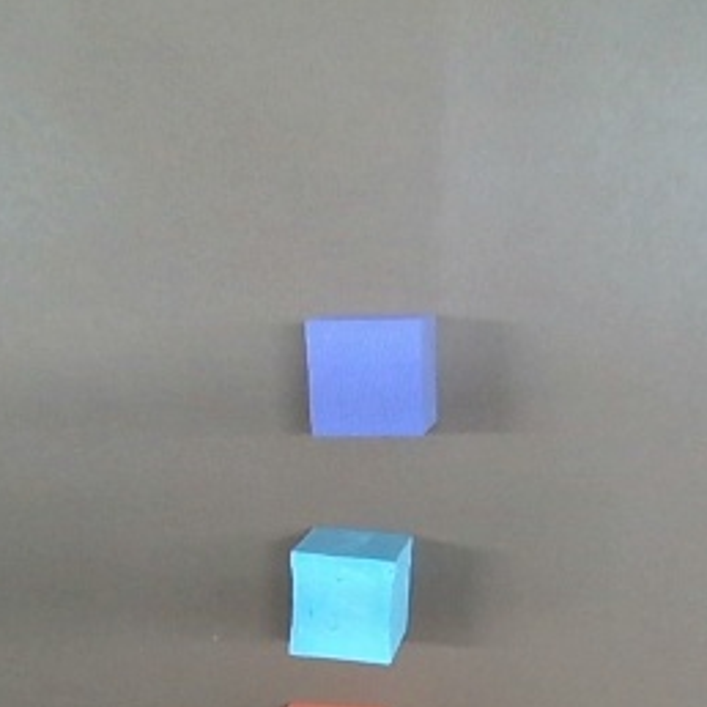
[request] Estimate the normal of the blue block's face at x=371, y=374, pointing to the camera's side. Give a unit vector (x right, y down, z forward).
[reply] [-0.20, 0.11, -0.97]
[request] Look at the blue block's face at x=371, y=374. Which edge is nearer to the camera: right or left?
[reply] the right edge
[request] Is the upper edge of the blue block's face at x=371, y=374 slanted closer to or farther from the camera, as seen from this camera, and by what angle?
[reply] closer to the camera by 8°
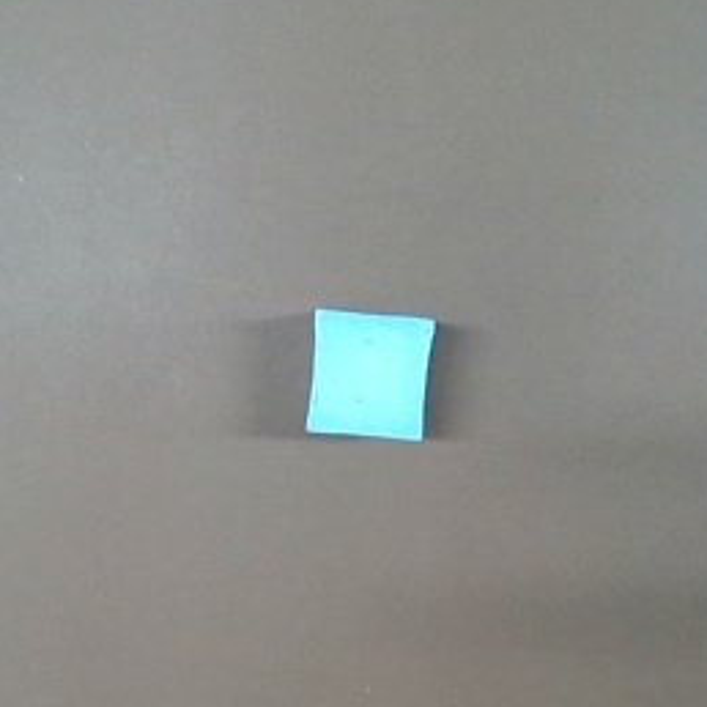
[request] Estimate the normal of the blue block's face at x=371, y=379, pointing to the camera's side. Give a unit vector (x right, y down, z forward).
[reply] [0.21, 0.21, -0.95]
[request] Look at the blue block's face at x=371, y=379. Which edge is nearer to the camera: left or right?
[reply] the left edge
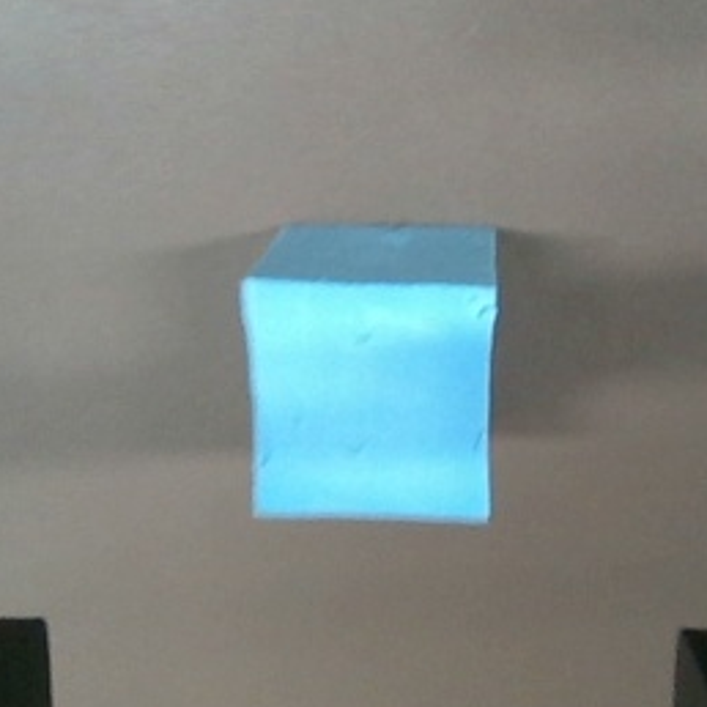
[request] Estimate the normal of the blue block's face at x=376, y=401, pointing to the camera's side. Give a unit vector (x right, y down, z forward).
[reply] [-0.12, 0.29, -0.95]
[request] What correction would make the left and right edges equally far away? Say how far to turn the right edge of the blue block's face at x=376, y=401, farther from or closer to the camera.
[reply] turn it farther from the camera by 6°
